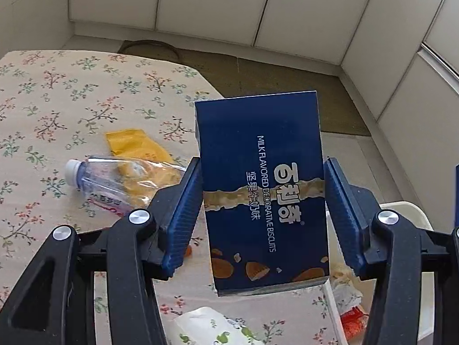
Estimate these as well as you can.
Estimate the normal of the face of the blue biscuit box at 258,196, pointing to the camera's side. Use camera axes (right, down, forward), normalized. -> [-0.08, 0.13, -0.99]
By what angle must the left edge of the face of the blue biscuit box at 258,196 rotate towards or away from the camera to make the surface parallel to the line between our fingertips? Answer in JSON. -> {"turn": "away", "degrees": 2}
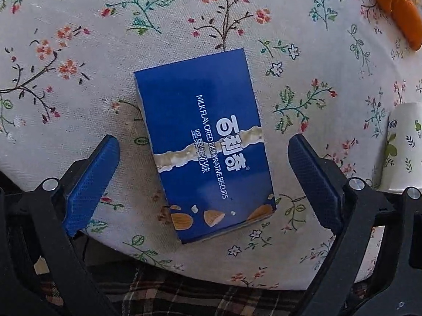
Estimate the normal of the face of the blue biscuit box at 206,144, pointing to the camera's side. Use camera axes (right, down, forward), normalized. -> [0.21, 0.23, -0.95]
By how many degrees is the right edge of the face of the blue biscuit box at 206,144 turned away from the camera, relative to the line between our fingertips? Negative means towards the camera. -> 10
